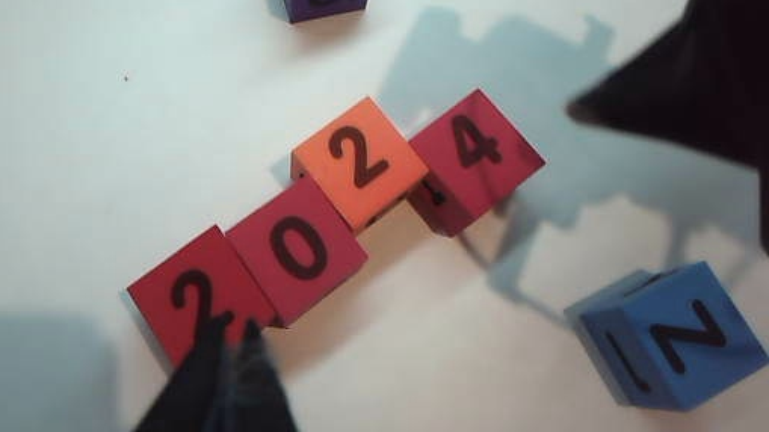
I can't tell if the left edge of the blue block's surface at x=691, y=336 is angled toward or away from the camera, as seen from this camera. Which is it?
toward
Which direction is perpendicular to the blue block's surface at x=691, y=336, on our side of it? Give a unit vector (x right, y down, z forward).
[0.12, -0.22, -0.97]
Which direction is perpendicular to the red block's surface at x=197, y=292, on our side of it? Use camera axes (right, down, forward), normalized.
[0.14, -0.21, -0.97]
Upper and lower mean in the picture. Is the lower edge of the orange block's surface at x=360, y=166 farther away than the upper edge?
no
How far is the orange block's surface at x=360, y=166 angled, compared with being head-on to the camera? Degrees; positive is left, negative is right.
-7
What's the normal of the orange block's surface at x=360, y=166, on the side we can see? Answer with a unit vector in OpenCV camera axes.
[0.15, -0.19, -0.97]
